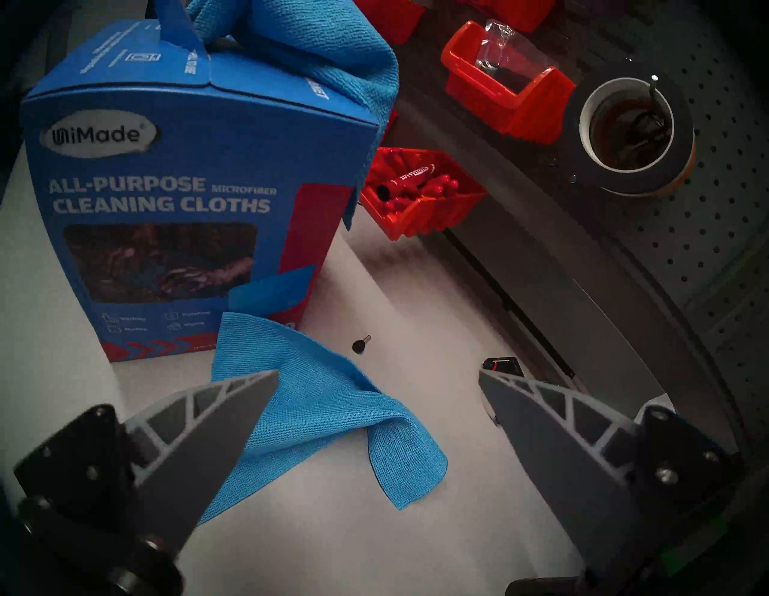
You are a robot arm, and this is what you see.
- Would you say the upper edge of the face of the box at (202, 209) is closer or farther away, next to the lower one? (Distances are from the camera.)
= Closer.
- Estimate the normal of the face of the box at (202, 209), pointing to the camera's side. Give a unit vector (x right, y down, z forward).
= x=0.41, y=0.80, z=-0.44
